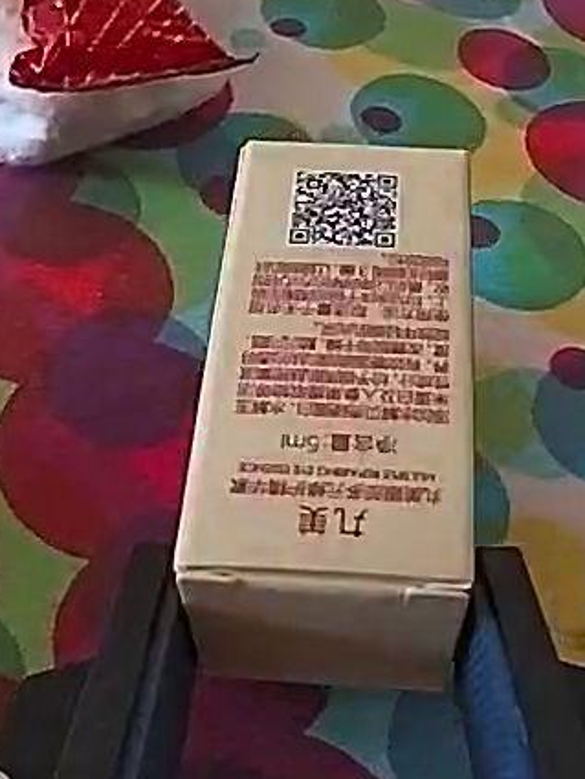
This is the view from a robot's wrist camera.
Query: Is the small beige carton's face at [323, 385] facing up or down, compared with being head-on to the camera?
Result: up
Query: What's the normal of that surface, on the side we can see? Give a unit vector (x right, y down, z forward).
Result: x=-0.01, y=-0.55, z=-0.83
